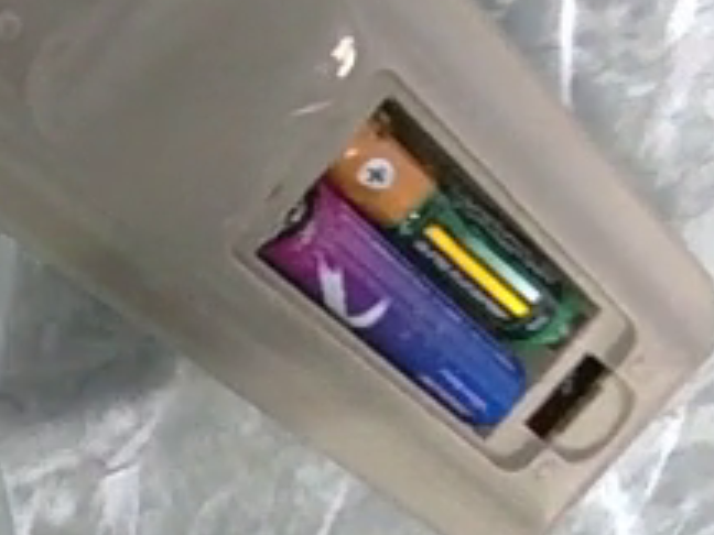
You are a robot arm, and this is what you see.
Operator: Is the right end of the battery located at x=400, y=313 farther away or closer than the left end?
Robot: farther away
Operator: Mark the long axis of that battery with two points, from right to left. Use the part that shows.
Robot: x=511, y=409 and x=288, y=218
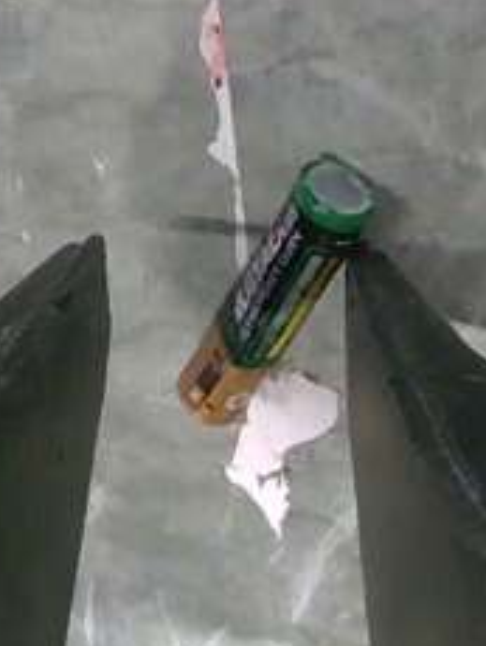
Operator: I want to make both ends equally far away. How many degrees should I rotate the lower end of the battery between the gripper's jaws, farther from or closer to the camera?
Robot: turn it 35° closer to the camera
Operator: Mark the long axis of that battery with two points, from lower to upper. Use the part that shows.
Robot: x=194, y=416 and x=357, y=169
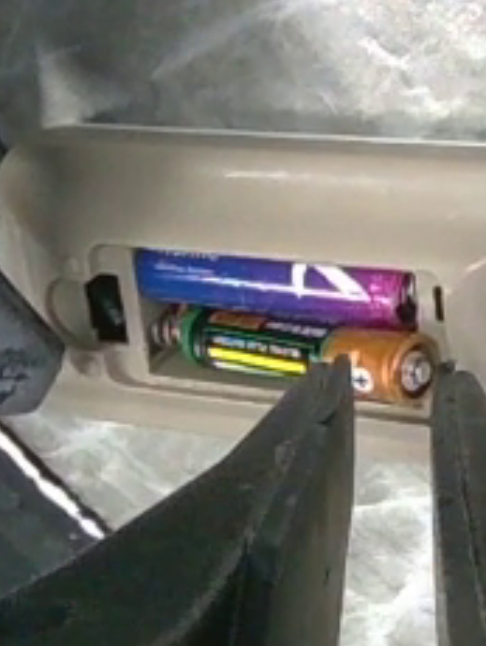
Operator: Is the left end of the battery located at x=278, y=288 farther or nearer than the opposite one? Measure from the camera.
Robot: farther
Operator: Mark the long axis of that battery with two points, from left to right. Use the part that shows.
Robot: x=133, y=274 and x=419, y=302
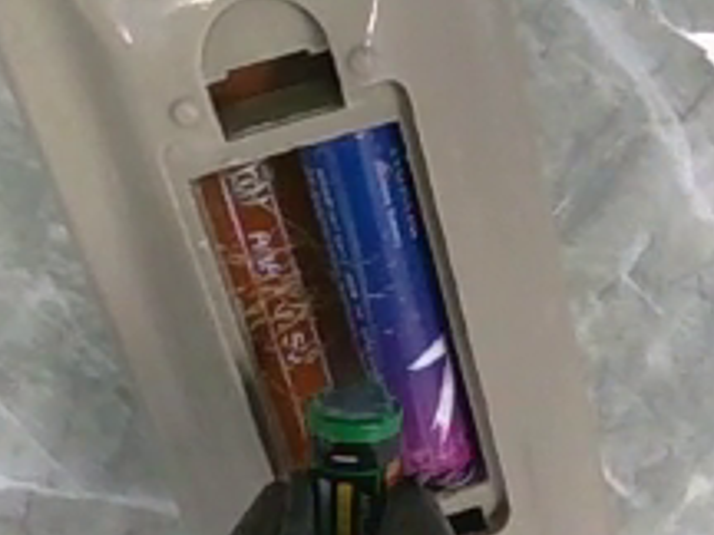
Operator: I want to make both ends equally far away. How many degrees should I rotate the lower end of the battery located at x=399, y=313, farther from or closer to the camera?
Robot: turn it 30° closer to the camera
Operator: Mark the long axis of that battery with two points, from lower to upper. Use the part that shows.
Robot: x=455, y=487 and x=343, y=137
